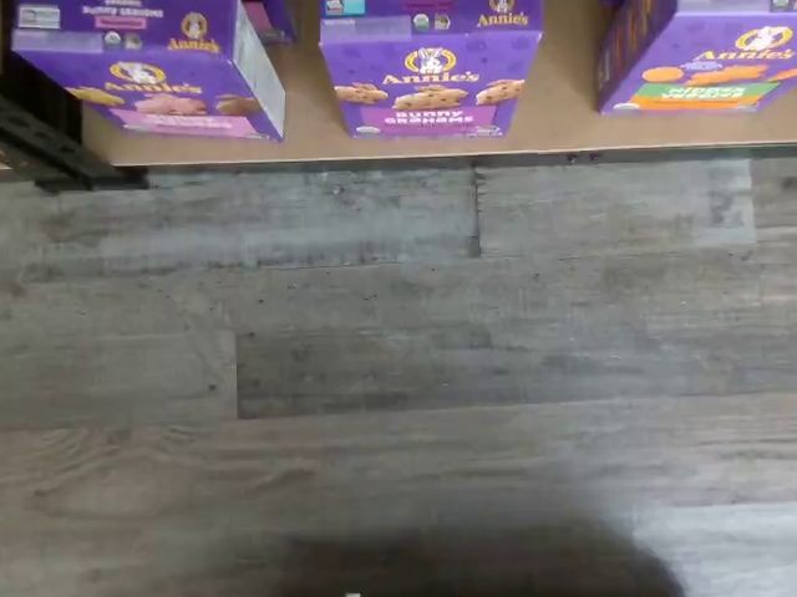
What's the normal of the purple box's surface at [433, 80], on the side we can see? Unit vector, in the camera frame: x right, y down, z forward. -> x=0.02, y=0.99, z=-0.11
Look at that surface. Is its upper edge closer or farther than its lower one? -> Closer
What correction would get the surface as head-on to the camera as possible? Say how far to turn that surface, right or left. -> Turn it left by 4 degrees
